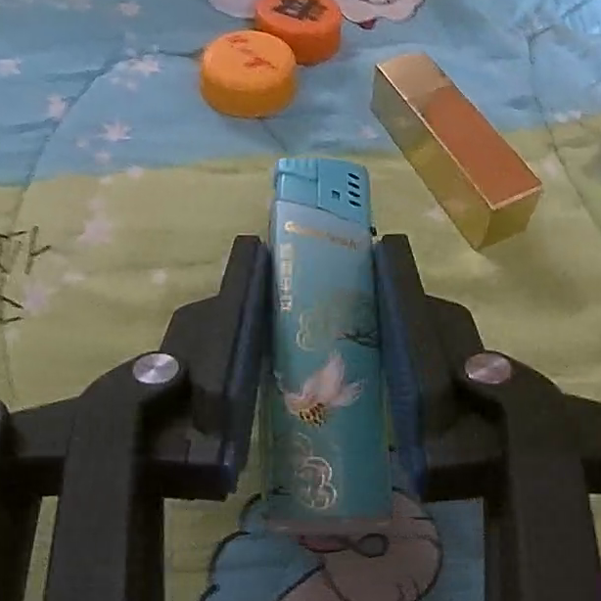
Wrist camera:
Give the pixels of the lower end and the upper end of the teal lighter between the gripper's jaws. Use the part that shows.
325,534 and 318,158

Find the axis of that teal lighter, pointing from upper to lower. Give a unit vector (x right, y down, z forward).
(0.00, 0.93, -0.36)

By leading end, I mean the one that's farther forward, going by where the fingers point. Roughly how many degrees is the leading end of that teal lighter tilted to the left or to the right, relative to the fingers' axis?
left by 1°

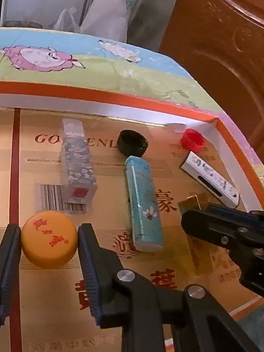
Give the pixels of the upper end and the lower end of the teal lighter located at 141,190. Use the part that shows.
129,128 and 149,253

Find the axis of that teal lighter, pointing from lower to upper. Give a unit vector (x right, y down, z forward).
(-0.11, -0.72, 0.68)

